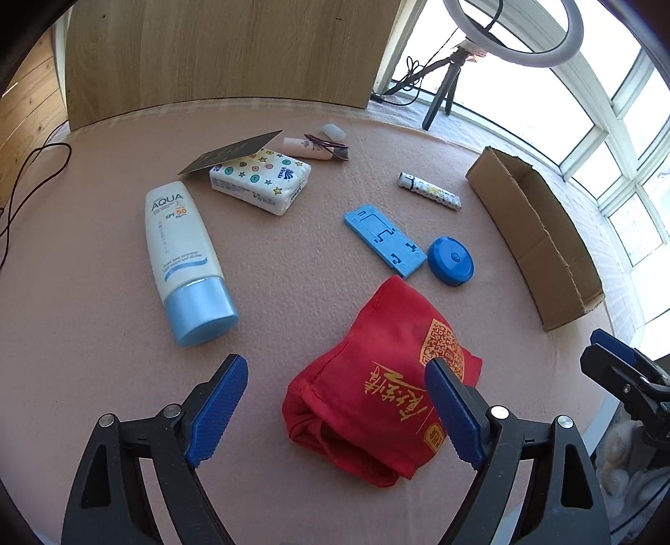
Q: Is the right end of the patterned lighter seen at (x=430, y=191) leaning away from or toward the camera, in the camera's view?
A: Away from the camera
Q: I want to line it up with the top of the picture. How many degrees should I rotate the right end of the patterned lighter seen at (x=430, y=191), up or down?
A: Turn it 25 degrees up
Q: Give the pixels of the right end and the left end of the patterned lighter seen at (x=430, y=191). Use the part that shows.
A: (x=461, y=206) and (x=398, y=177)
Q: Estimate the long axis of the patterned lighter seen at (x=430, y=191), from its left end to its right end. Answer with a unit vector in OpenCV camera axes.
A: x=0.95, y=0.31, z=0.09
